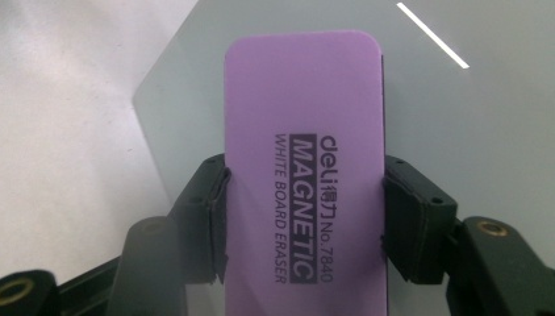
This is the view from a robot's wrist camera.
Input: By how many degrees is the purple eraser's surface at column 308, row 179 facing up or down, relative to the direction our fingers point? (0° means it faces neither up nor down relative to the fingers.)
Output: up by 19°
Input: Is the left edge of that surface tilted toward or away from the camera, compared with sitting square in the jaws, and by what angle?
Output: away by 8°
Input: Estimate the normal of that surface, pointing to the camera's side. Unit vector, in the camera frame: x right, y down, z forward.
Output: [-0.13, -0.02, -0.99]
